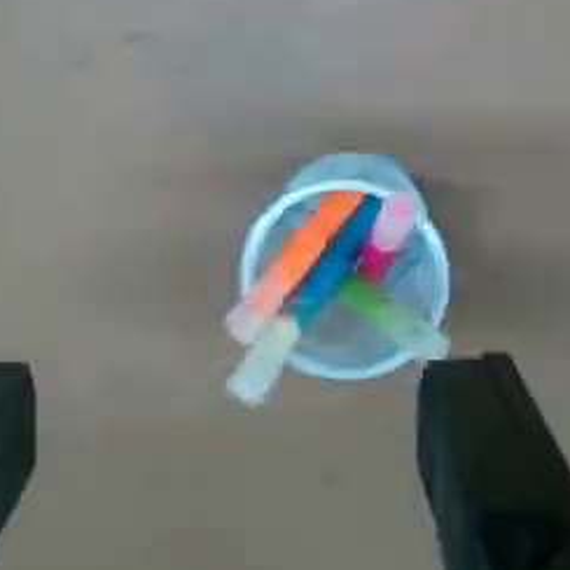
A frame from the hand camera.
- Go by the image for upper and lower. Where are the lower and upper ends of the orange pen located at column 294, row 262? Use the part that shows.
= column 235, row 338 and column 352, row 187
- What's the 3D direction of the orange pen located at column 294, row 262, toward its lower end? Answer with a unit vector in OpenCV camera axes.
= x=-0.62, y=0.78, z=-0.14
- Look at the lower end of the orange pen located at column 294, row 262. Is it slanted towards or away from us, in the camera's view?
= towards
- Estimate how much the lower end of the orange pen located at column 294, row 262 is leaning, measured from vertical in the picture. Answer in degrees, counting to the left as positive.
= 38
